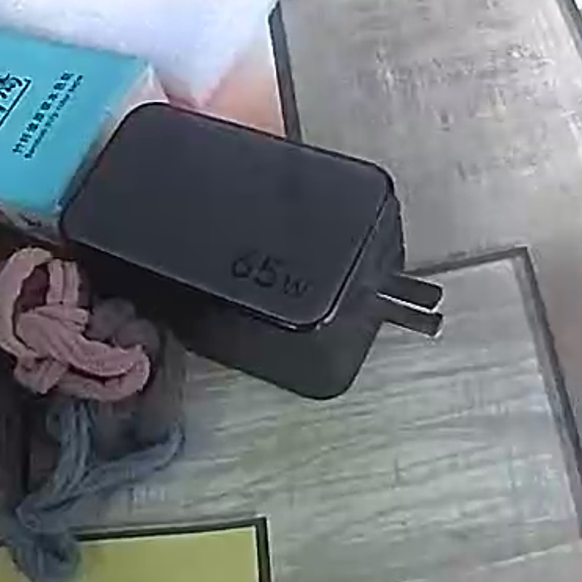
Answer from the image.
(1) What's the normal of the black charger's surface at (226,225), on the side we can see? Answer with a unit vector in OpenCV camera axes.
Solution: (-0.15, -0.46, -0.88)
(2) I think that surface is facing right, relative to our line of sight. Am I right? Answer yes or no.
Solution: No
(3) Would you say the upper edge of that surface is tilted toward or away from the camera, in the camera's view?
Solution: Away
